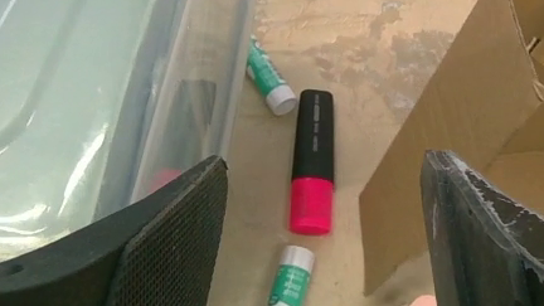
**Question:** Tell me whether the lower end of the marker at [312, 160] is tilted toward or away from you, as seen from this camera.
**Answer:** Toward me.

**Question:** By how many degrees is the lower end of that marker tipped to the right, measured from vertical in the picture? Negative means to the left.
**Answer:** -3

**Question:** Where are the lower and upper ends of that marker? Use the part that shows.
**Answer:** [308, 234] and [316, 90]

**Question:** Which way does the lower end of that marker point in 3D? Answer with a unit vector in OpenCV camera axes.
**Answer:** [-0.08, 0.86, -0.51]

